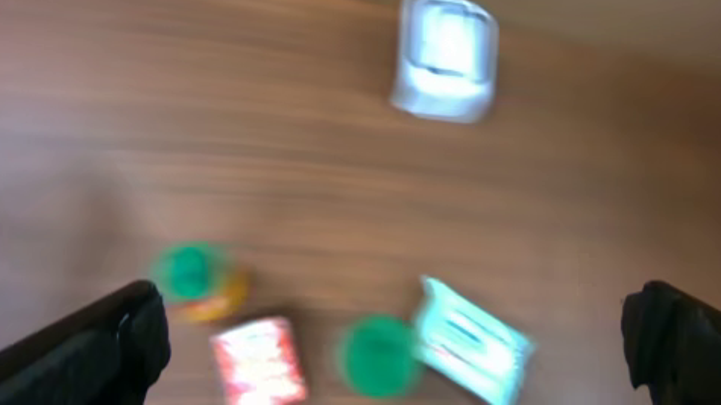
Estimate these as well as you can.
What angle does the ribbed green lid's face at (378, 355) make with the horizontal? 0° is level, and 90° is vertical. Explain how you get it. Normal (right, down, forward): [0.16, -0.27, -0.95]
Up: [0.17, -0.26, -0.95]
Result: 1 degree
